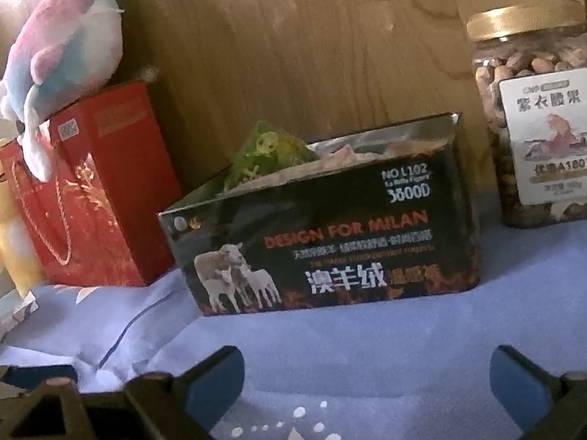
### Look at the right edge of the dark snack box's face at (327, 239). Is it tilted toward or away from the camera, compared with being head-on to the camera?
Toward the camera.

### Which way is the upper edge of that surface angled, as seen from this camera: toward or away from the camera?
Toward the camera.

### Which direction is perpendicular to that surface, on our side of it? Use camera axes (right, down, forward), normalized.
[-0.38, 0.38, -0.84]

